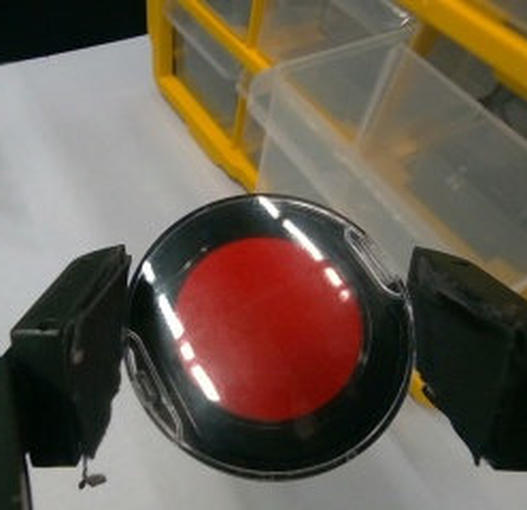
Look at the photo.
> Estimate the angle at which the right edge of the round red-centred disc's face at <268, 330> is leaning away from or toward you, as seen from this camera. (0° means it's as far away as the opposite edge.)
6° away.
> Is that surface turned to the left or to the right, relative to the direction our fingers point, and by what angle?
0°.
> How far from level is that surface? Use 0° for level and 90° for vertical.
15°.
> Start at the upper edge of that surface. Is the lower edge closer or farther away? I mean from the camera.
Closer.
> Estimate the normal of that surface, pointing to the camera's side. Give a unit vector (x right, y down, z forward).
x=0.09, y=-0.37, z=-0.92
